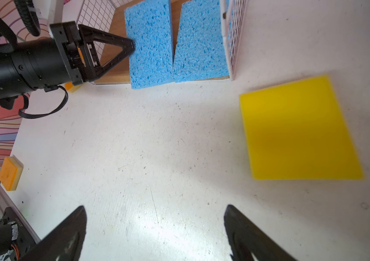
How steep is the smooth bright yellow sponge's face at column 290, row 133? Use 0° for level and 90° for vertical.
2°
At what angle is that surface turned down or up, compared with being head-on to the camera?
14° up
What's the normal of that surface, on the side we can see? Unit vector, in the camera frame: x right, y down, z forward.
(-0.33, -0.25, -0.91)
